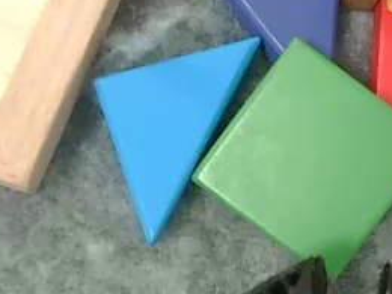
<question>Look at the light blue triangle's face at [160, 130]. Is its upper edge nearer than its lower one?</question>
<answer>Nope</answer>
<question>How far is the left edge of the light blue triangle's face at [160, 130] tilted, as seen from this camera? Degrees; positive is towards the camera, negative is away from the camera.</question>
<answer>-4</answer>
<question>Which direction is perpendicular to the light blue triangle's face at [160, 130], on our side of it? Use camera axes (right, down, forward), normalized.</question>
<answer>x=-0.01, y=-0.15, z=-0.99</answer>
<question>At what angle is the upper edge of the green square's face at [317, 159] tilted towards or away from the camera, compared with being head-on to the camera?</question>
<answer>7 degrees away from the camera</answer>
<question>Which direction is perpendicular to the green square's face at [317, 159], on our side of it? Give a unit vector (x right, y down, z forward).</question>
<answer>x=-0.08, y=-0.13, z=-0.99</answer>
